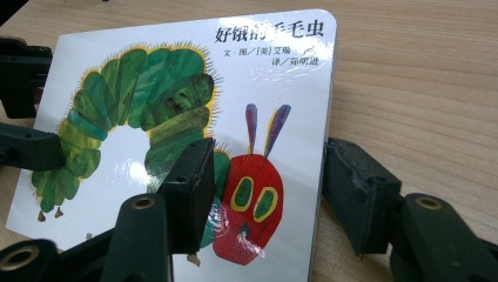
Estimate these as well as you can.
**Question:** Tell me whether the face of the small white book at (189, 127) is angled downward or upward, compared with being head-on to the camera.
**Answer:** Up.

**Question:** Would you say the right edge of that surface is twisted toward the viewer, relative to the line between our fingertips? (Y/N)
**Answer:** Y

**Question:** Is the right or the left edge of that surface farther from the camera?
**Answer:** Left.

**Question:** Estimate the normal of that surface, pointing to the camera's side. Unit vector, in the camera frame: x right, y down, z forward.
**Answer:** x=-0.36, y=-0.19, z=-0.91

